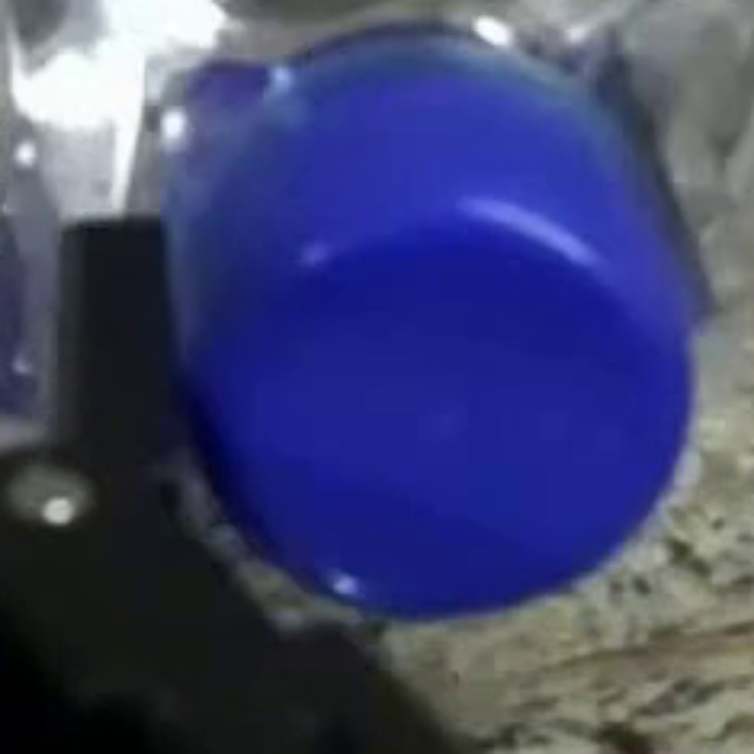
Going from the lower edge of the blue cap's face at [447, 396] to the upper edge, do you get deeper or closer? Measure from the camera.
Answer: Closer
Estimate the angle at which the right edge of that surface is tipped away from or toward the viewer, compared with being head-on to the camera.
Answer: 2° away from the viewer
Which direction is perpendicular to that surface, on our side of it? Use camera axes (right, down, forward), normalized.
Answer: (0.01, 0.49, -0.87)
